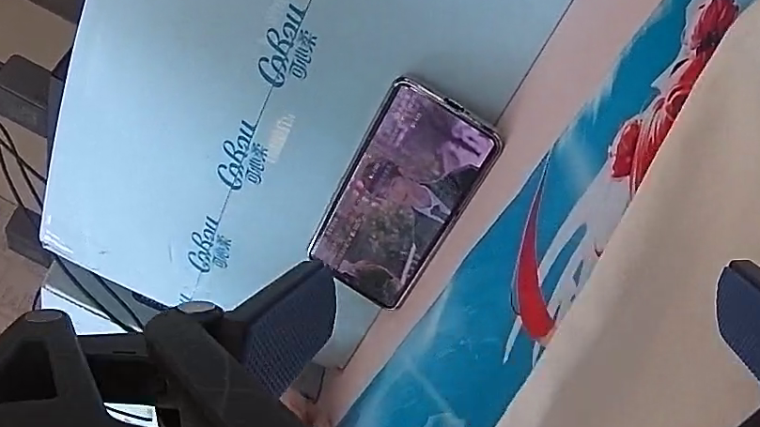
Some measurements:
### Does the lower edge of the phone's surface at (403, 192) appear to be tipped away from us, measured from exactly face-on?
yep

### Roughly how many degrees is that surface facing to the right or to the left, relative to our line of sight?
22° to the left

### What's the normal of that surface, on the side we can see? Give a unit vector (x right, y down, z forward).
(-0.36, 0.47, -0.81)

